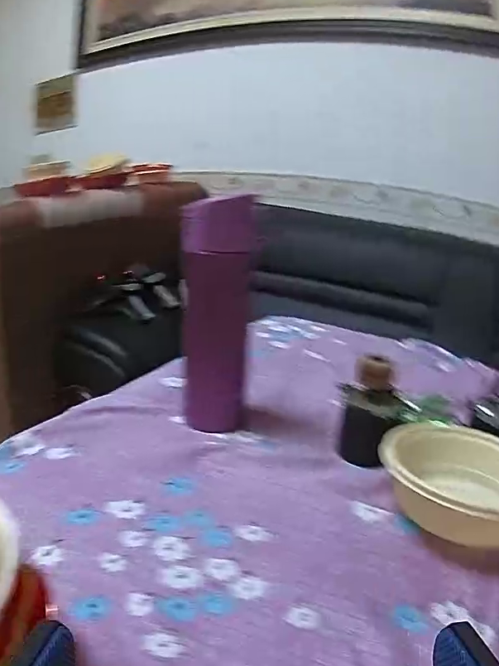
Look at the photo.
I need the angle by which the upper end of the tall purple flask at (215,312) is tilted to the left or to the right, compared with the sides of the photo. 0 degrees
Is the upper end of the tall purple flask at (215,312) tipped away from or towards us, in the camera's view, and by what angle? towards by 18 degrees
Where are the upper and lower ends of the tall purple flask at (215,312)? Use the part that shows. (216,194) and (216,431)
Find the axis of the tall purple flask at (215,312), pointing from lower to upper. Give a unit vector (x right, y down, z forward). (0.02, -0.94, -0.33)
